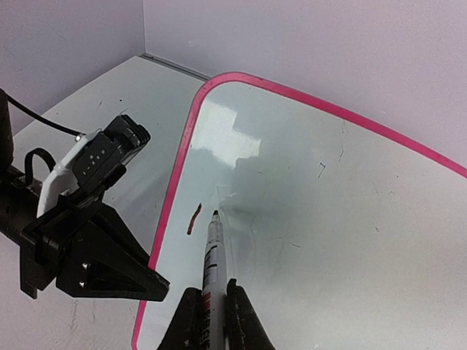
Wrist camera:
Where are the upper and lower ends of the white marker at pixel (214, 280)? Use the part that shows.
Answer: (216, 210) and (212, 349)
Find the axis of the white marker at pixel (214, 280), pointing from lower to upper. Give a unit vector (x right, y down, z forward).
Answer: [-0.05, -0.27, 0.96]
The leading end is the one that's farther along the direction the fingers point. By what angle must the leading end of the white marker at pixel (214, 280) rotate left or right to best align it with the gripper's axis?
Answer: turn it left by 1 degree
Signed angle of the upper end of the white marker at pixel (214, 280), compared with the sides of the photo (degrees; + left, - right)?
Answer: -1
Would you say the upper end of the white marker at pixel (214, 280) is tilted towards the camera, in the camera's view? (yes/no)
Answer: no
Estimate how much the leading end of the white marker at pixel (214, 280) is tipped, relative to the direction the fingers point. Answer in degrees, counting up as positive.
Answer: -13
